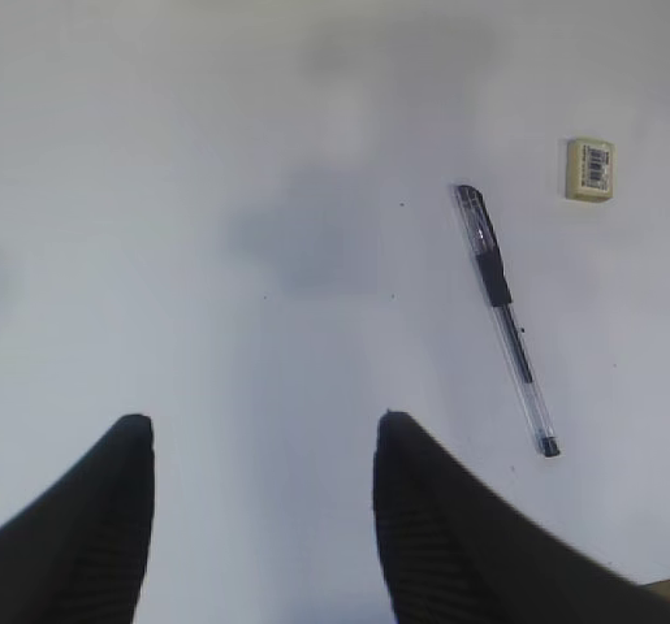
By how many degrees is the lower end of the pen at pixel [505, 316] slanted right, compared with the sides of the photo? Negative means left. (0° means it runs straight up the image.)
17
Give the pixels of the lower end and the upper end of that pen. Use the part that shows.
[549, 457] and [466, 183]
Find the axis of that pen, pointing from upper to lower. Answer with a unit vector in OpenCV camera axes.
[0.28, 0.96, 0.06]
